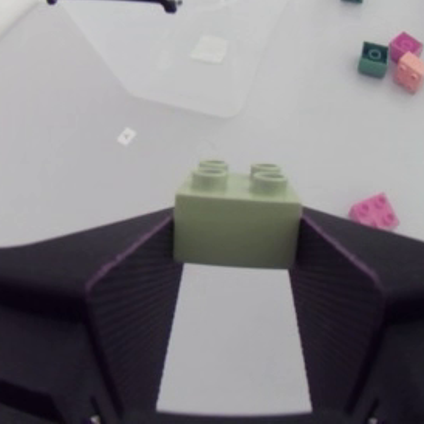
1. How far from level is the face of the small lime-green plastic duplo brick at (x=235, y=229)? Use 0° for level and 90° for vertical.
42 deg
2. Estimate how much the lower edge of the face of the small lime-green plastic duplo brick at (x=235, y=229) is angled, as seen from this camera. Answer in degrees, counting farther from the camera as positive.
26
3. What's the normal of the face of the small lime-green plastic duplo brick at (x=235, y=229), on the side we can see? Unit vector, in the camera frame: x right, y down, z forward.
(-0.07, 0.39, -0.92)
